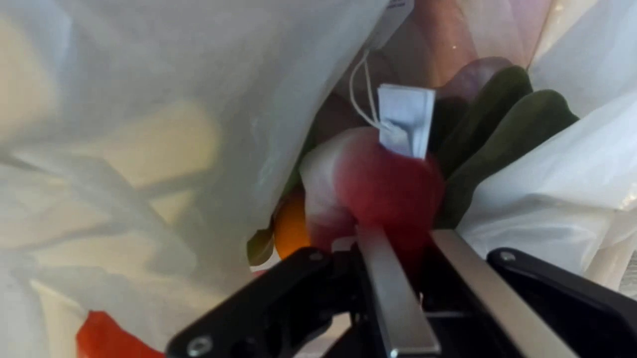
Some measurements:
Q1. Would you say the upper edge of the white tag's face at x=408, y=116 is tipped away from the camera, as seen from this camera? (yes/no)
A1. no

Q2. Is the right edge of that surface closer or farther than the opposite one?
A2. closer

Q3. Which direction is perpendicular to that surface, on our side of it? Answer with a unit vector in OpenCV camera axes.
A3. x=-0.52, y=0.37, z=-0.77

